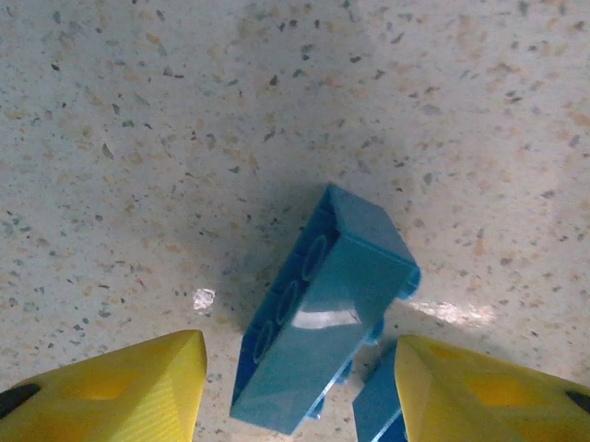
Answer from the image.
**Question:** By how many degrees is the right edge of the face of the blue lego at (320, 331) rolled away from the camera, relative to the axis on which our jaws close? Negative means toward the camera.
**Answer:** -2

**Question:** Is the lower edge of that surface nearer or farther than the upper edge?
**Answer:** Farther

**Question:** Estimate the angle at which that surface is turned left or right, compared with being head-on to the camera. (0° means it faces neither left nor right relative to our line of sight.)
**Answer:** 0 deg

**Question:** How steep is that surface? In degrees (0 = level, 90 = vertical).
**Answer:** 3 deg

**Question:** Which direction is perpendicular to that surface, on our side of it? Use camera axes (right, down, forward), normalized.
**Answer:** (-0.05, 0.39, -0.92)

